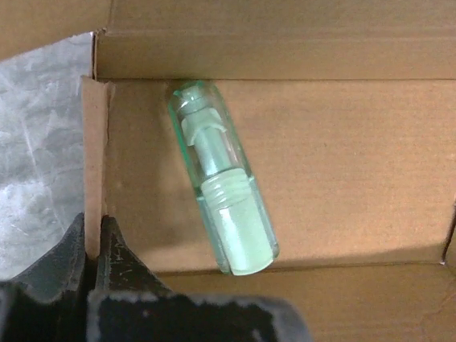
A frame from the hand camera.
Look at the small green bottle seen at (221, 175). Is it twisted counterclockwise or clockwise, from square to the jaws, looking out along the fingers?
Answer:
CCW
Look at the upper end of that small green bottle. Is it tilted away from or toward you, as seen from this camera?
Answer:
Toward
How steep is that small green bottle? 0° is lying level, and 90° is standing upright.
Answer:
9°
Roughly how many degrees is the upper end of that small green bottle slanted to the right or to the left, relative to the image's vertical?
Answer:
20° left
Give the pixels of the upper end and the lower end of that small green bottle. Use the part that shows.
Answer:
(187, 82) and (256, 272)
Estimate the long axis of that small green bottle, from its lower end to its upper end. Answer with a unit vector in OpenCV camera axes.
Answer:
(-0.32, -0.92, -0.21)
